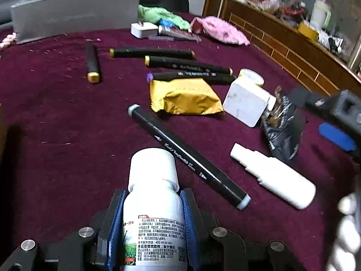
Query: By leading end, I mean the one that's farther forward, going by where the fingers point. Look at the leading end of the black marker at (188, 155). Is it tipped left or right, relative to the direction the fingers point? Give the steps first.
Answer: Ends: left (129, 107); right (247, 205)
Axis, right to left (right, down, forward): (-0.74, -0.58, 0.34)
Fingers: (-0.15, -0.22, 0.96)
Result: left
